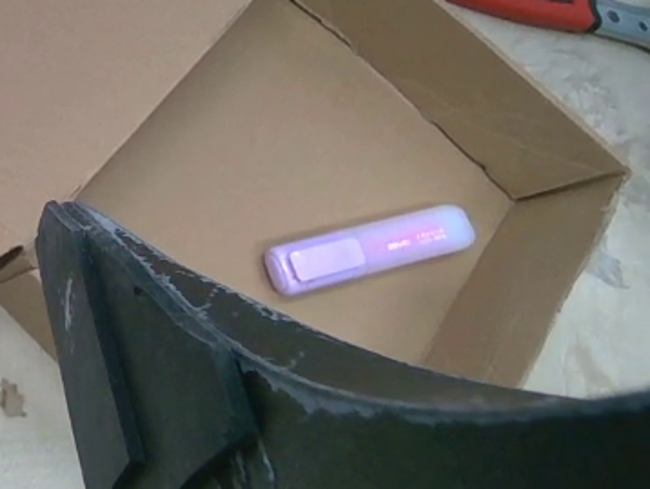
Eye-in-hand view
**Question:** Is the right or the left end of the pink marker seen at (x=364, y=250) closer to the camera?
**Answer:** Left

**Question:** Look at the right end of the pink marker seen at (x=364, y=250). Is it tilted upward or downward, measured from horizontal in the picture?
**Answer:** Up

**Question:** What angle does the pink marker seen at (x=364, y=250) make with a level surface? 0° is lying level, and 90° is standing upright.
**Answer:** 1°

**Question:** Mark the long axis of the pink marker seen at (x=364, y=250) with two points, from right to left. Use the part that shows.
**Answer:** (x=469, y=223) and (x=268, y=274)

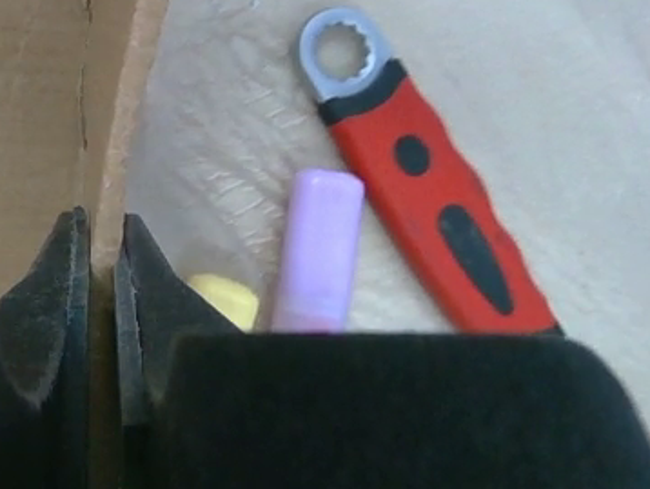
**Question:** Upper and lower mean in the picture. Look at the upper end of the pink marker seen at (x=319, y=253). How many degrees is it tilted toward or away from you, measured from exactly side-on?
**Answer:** 3° toward

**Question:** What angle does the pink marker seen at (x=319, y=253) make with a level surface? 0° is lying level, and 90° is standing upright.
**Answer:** 1°

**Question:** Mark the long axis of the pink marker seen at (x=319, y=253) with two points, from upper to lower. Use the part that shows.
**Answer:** (x=327, y=170) and (x=311, y=339)

